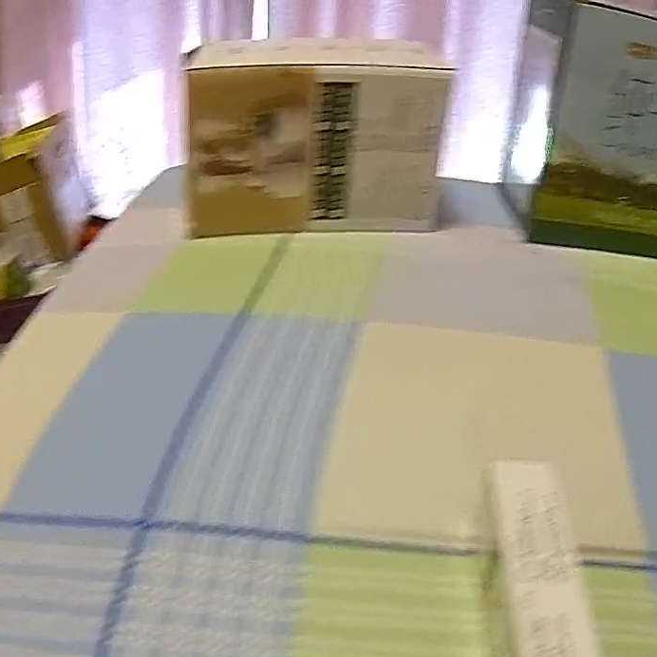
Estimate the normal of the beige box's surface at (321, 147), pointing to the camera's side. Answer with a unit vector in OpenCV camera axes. (0.09, 0.51, -0.86)
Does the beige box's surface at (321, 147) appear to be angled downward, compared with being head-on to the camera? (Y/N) Y
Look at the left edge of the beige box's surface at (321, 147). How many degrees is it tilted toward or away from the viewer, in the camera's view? Toward by 4 degrees.
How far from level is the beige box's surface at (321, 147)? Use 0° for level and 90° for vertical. 89 degrees.
